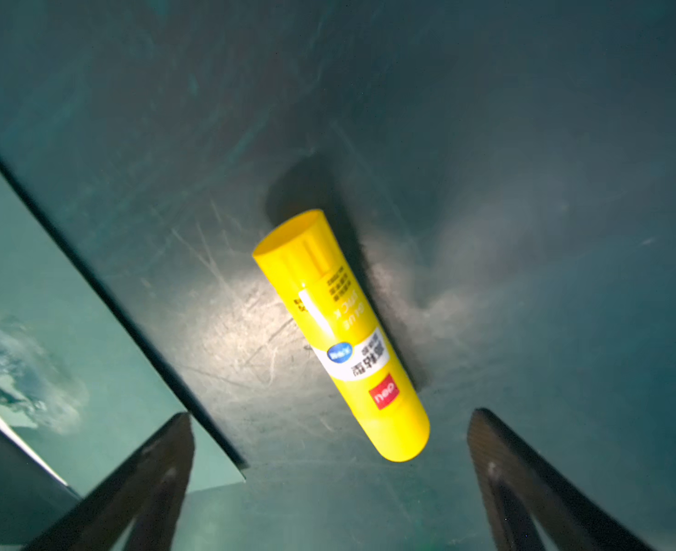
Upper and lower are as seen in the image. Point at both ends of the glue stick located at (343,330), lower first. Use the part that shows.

(414,456) and (283,223)

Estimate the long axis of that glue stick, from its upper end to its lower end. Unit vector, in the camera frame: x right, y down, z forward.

(0.46, 0.81, 0.36)

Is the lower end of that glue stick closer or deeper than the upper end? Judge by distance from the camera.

deeper

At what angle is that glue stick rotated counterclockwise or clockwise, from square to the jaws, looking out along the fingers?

29 degrees CCW

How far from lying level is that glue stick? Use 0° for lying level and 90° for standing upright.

3 degrees

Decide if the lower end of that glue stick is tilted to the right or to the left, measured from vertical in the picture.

right

